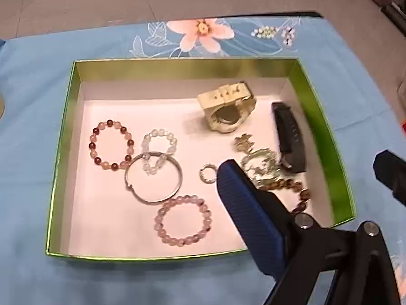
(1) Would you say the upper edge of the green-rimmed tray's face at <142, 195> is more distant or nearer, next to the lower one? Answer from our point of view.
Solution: more distant
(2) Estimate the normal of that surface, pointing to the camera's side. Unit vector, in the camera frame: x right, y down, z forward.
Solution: (0.20, -0.44, -0.87)
